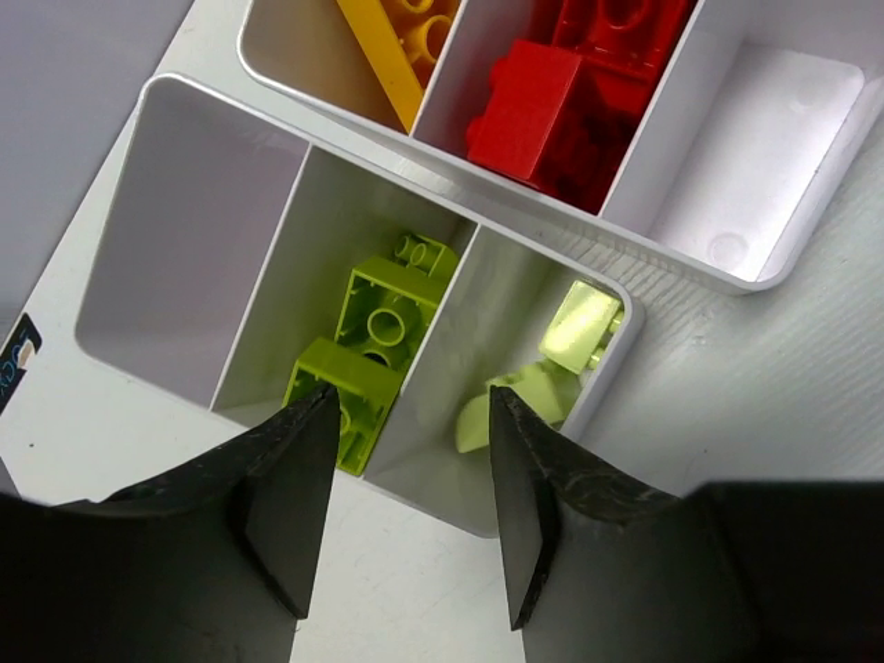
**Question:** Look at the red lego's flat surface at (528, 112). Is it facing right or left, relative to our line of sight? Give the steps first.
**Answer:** Normal (right, down, forward): (-0.43, 0.05, -0.90)
Result: left

